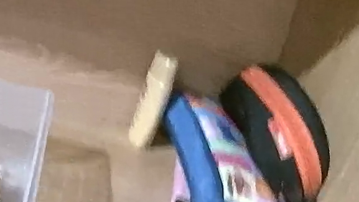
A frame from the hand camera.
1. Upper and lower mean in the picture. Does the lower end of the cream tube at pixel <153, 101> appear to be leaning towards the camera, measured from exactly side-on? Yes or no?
No
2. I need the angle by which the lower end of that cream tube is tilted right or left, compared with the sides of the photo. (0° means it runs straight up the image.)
19 degrees left
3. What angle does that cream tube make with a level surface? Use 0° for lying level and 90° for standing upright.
89 degrees
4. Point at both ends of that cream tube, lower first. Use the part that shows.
<136, 149> and <168, 53>
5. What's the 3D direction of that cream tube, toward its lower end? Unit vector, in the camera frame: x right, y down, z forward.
x=-0.35, y=0.87, z=0.34
